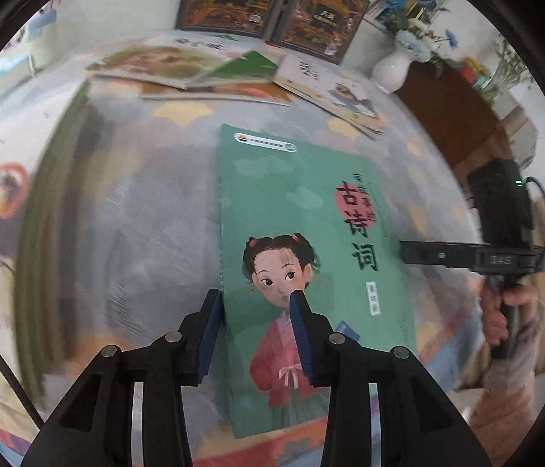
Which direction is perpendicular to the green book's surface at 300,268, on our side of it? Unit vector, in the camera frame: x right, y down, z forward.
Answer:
(0.33, -0.40, -0.86)
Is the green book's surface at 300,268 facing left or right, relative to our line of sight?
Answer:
right
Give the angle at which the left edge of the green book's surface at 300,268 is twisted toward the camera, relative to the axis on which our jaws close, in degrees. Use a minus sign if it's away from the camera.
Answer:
14
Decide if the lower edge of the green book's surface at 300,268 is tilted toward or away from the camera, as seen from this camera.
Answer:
toward
